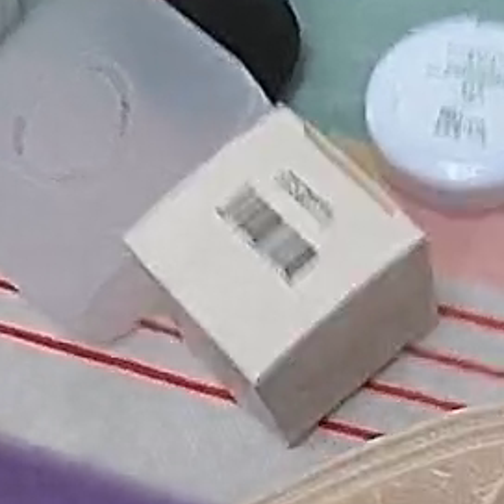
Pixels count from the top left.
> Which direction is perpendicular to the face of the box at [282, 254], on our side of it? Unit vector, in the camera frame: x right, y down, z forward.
[-0.23, -0.43, -0.87]
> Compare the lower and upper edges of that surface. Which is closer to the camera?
Lower
